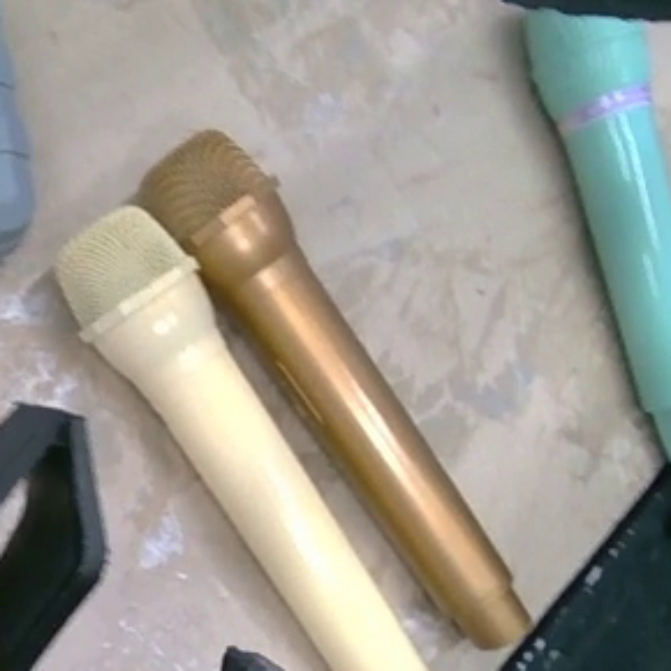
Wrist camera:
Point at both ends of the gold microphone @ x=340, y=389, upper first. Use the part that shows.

x=177, y=147 and x=508, y=644

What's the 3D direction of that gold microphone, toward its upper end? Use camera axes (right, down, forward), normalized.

[-0.53, -0.82, -0.21]

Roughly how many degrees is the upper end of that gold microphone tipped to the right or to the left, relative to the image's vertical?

left by 34°

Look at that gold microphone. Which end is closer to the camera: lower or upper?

upper

